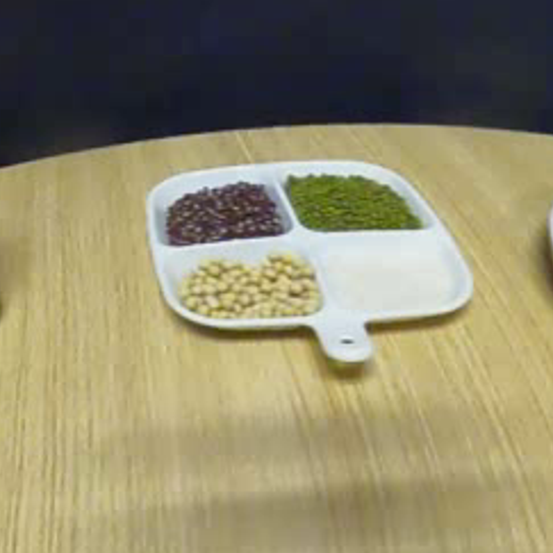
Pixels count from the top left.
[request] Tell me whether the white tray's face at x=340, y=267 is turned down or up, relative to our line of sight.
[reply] Up.
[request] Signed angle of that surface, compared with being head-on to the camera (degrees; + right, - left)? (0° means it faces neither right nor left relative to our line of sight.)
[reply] -4
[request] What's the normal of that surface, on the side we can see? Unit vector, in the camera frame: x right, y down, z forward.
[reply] x=-0.11, y=-0.77, z=-0.62
